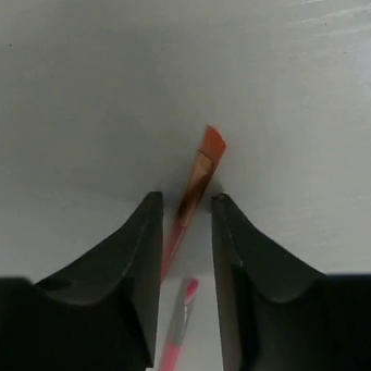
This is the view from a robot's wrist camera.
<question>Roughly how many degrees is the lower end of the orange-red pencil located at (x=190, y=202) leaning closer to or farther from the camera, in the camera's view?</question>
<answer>40° farther.</answer>
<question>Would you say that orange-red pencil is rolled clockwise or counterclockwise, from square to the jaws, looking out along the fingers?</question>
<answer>CW.</answer>
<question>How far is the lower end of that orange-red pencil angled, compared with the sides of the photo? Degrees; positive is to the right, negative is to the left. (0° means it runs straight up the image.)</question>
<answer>-22</answer>
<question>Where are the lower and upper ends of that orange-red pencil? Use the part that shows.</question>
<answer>(x=158, y=278) and (x=220, y=129)</answer>
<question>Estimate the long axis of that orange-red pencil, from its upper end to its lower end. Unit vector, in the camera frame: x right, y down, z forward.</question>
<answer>[-0.30, 0.75, 0.59]</answer>
